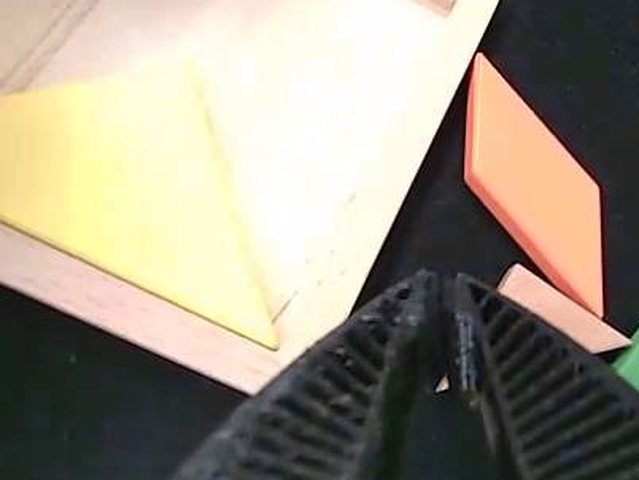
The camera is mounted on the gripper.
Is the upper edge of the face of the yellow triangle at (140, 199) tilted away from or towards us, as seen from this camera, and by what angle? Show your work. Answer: Normal (right, down, forward): (0.06, -0.26, -0.96)
Result: 19 degrees away
